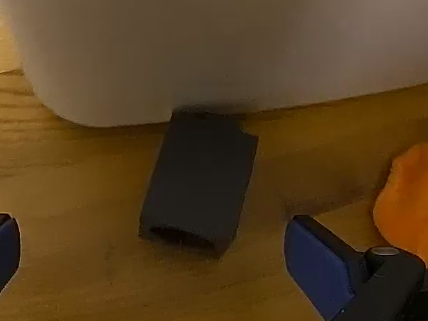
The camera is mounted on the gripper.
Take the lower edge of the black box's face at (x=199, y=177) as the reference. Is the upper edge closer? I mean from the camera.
no
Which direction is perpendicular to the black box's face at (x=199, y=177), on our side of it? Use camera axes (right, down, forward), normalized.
x=0.11, y=-0.36, z=-0.93
